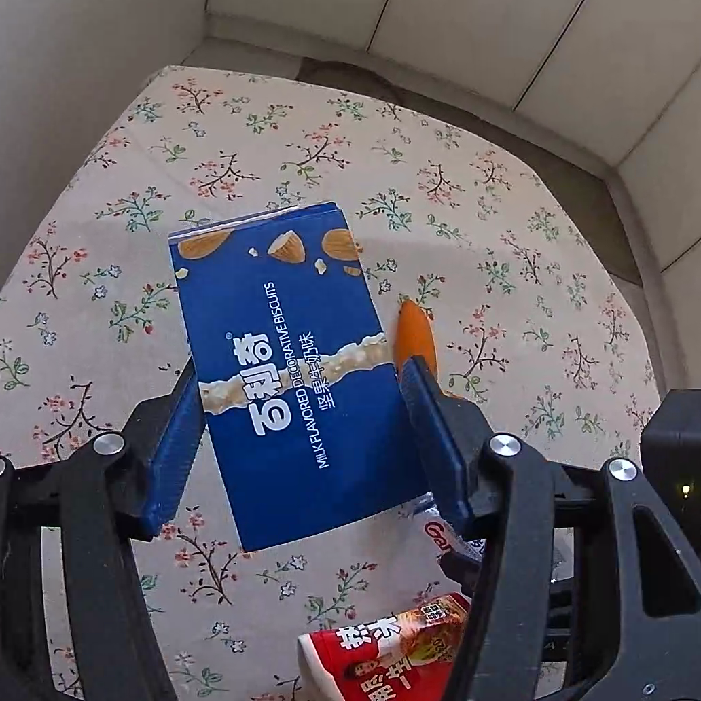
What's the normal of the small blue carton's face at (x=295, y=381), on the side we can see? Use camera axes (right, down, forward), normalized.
x=0.17, y=-0.21, z=-0.96
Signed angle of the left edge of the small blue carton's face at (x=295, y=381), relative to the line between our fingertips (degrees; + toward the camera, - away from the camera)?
4
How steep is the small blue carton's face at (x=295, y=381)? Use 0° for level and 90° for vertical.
13°
